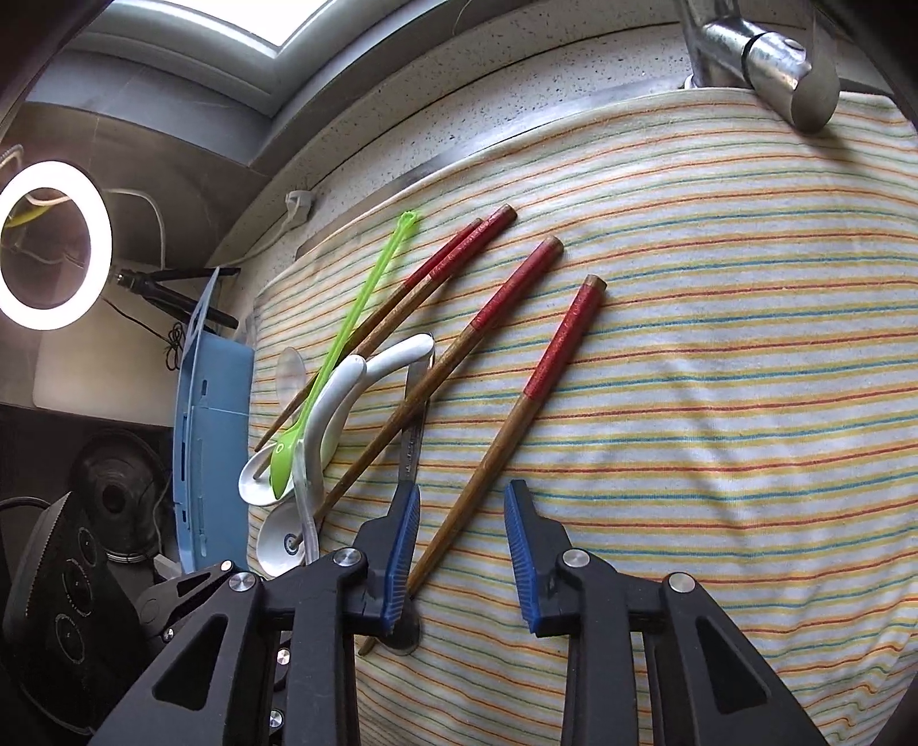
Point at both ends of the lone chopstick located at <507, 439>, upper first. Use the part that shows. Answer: <599, 277> and <406, 594>
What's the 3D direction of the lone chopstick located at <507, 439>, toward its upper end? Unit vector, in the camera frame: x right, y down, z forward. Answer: [0.47, -0.87, -0.18]
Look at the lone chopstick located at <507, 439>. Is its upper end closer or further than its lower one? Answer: Closer.
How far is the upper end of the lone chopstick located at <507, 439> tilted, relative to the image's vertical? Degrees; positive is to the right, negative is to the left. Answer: 31
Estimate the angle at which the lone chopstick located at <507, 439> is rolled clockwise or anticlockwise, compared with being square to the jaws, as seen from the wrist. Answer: Clockwise by 28 degrees.
